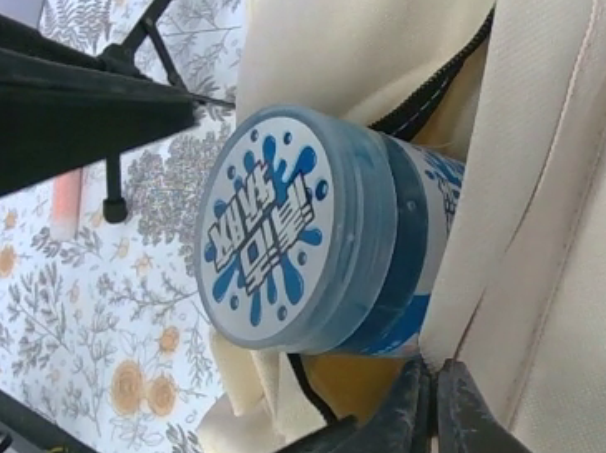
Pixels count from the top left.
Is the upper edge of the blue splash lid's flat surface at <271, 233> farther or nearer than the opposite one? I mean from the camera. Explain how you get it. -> Normal (right, down, forward): x=-0.76, y=-0.18, z=-0.62
Result: farther
